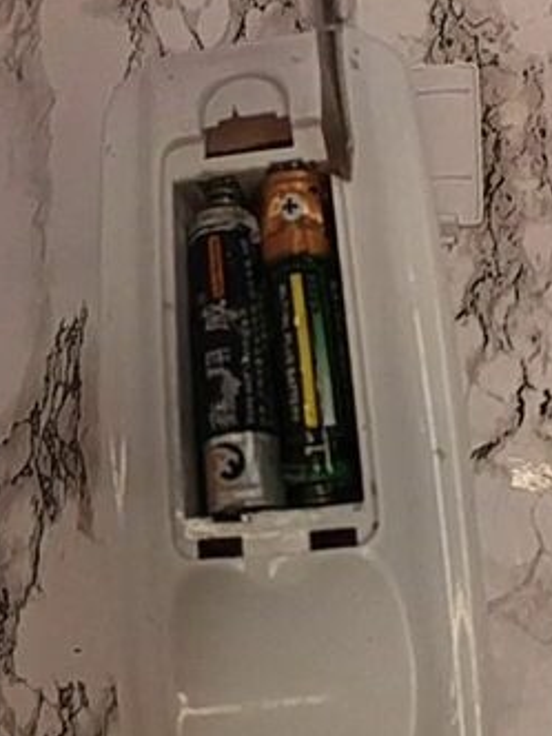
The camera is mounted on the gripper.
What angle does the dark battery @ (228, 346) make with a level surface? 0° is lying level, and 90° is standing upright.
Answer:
2°
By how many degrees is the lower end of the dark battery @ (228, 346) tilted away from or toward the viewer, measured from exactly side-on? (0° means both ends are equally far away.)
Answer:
19° toward the viewer
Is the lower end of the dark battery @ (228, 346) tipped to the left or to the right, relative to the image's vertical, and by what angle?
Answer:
4° to the right
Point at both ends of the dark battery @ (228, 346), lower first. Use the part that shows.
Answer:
(240, 514) and (217, 178)
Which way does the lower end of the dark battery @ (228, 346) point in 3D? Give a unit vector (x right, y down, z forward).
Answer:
x=0.08, y=0.96, z=-0.27
